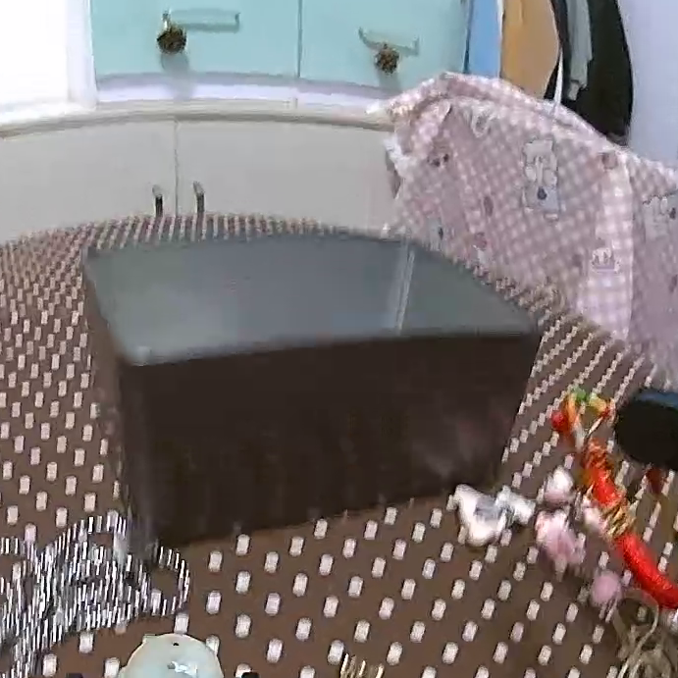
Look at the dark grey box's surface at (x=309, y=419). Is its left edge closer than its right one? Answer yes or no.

Yes.

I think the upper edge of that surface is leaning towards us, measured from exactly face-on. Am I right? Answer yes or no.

Yes.

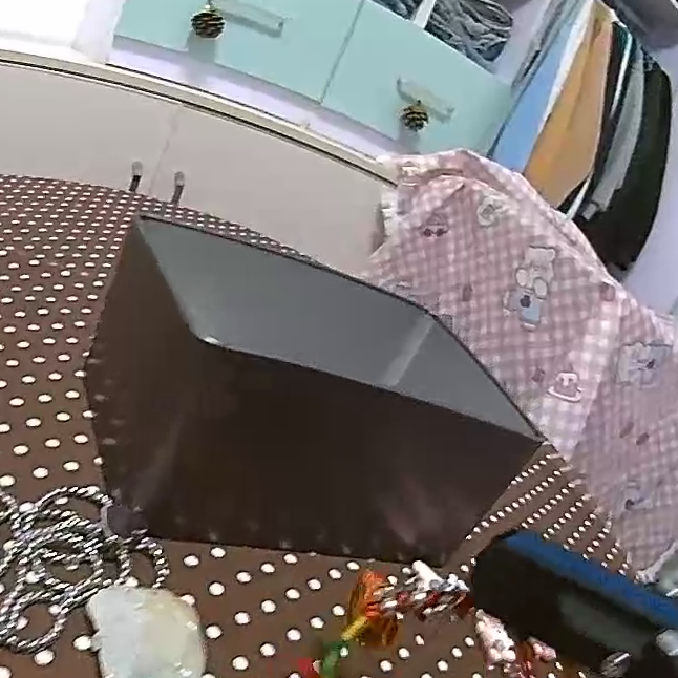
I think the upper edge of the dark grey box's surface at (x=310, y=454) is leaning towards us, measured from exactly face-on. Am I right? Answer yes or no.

Yes.

